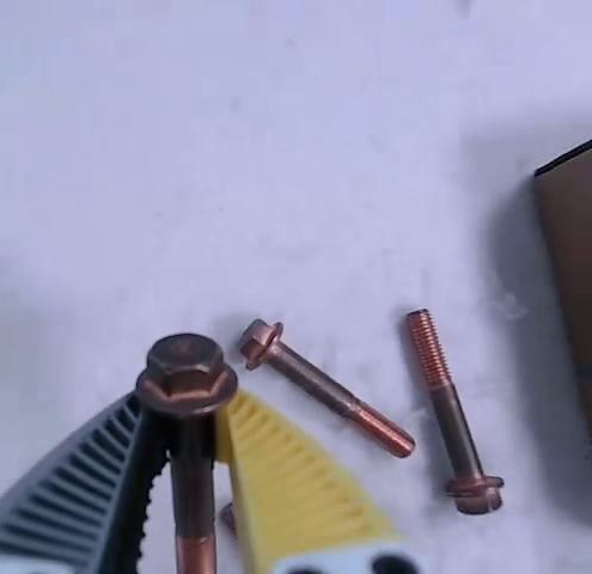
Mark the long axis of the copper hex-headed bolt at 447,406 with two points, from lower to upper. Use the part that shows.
482,513 and 416,311
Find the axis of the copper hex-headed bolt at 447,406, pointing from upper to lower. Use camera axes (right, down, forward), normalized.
x=0.26, y=0.95, z=-0.16
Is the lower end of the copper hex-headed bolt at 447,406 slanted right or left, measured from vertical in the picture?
Right
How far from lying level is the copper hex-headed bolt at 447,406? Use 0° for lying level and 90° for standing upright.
4 degrees
